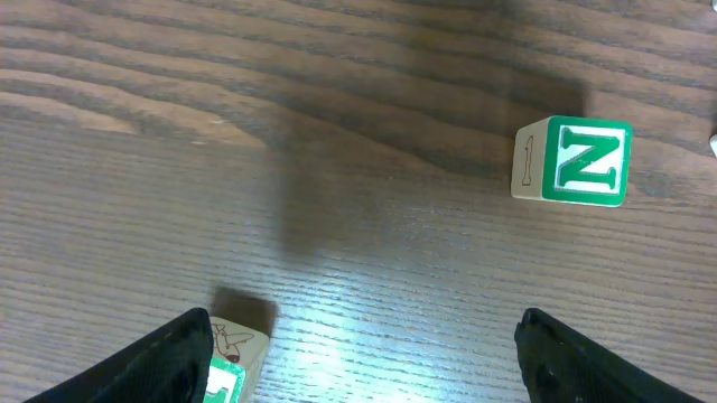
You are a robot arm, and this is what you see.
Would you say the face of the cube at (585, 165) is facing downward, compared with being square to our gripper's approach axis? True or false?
false
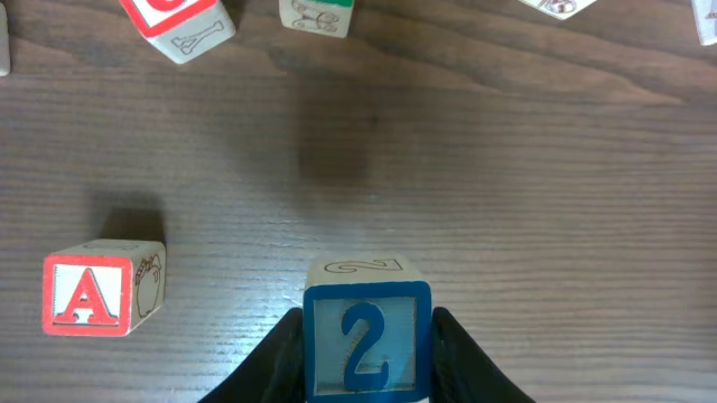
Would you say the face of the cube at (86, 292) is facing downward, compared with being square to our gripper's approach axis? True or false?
false
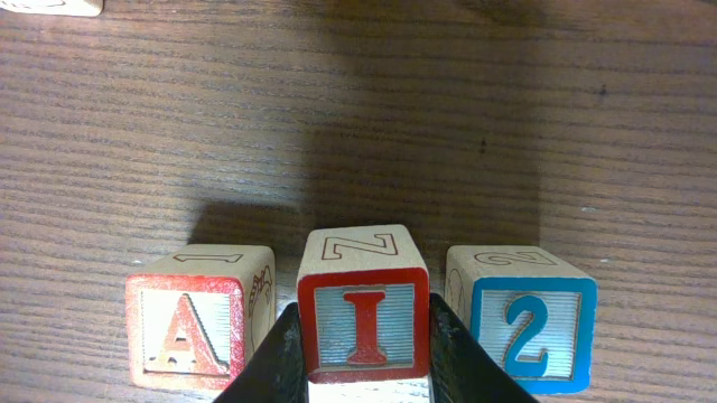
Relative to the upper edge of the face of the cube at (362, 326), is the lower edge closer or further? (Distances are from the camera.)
further
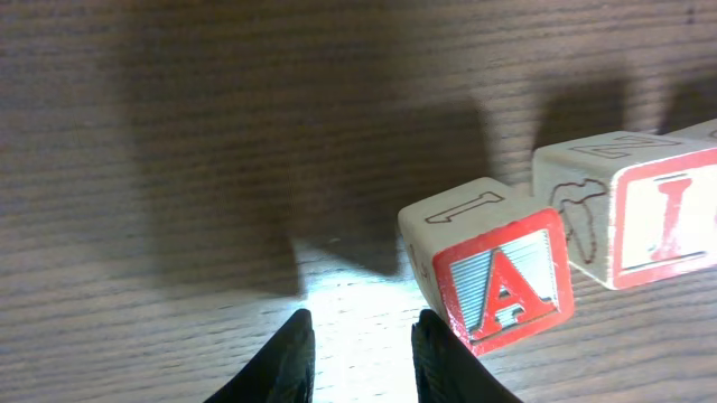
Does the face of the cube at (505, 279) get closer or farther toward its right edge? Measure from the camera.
farther
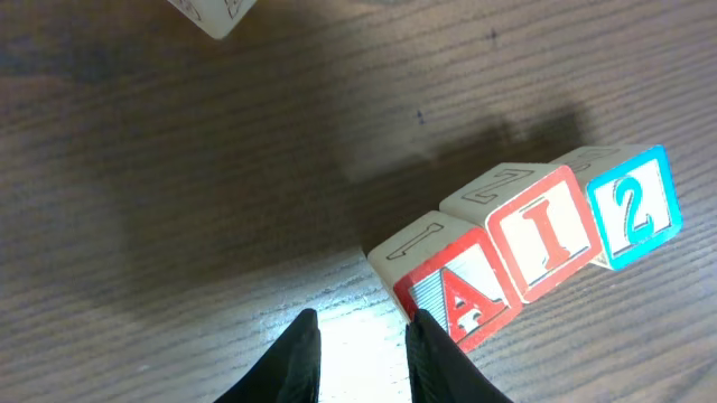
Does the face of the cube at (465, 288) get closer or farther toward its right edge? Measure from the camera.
farther
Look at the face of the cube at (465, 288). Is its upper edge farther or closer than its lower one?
closer
